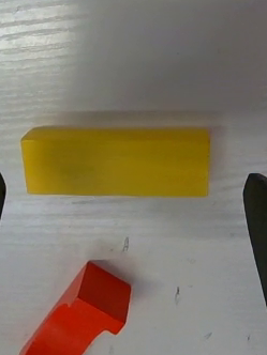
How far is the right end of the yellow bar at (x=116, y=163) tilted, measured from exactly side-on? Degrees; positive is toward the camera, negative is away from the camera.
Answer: 9
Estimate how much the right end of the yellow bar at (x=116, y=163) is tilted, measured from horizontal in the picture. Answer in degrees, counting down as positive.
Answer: 0
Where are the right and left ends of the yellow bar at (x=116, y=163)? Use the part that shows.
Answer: (x=209, y=164) and (x=21, y=162)
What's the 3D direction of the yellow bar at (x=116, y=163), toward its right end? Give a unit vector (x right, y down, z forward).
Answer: [0.99, 0.01, -0.11]
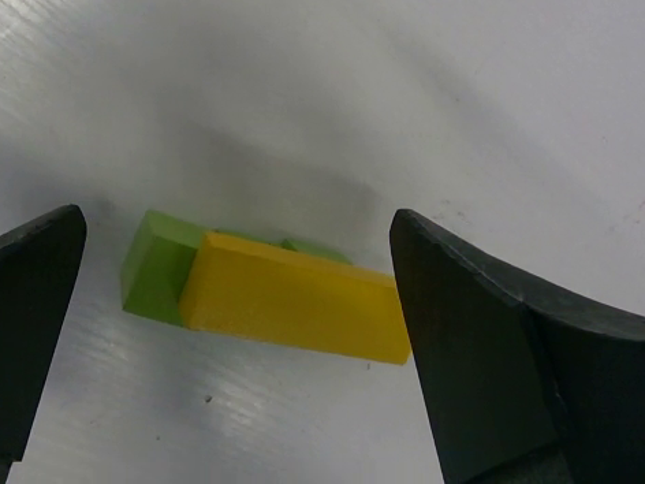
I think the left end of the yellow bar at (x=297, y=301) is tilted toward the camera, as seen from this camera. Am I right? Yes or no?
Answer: yes
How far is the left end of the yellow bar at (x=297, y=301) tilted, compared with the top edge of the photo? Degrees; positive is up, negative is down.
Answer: 15
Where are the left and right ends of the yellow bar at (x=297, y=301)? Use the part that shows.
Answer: (x=188, y=271) and (x=413, y=332)
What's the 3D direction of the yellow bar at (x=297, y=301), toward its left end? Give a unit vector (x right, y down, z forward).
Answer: [-0.85, -0.26, -0.47]
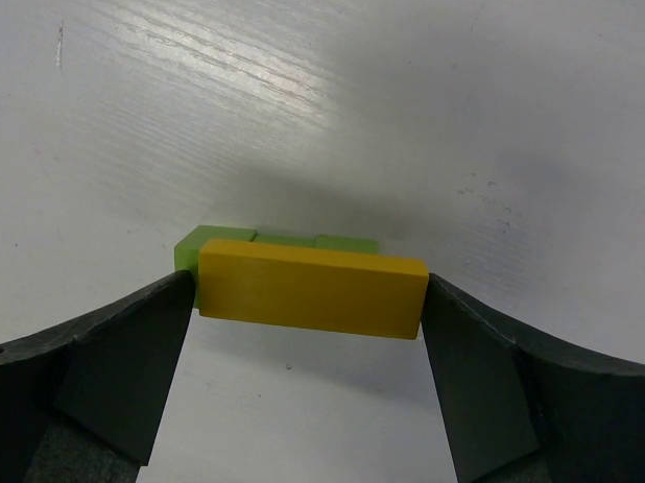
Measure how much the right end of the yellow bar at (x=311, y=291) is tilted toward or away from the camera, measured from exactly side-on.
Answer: 4 degrees toward
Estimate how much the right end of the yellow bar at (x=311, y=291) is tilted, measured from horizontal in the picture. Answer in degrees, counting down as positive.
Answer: 7
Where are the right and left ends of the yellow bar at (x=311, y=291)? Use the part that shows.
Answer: (x=426, y=304) and (x=195, y=277)
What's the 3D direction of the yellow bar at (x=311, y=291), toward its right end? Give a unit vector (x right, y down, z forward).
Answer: [0.99, 0.11, -0.05]
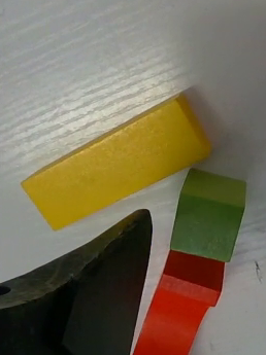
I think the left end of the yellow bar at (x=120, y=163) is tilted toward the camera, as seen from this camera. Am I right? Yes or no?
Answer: no
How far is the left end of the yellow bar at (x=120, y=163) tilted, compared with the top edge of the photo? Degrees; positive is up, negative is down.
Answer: -29
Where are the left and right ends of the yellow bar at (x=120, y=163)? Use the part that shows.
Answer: (x=37, y=209) and (x=198, y=121)
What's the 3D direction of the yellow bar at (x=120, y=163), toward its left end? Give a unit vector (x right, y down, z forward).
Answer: [-0.80, 0.44, 0.41]
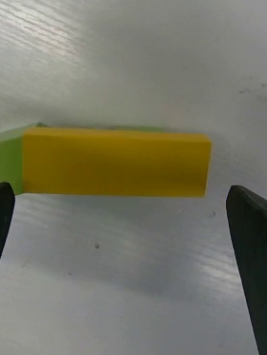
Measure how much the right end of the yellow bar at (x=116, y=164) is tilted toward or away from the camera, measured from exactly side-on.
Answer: 2 degrees away
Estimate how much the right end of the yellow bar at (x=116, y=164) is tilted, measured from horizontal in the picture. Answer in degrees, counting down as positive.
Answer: 3
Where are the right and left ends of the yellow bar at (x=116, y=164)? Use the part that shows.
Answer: (x=209, y=168) and (x=20, y=159)
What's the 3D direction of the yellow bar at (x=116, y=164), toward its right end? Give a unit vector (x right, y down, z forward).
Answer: [1.00, 0.04, 0.08]
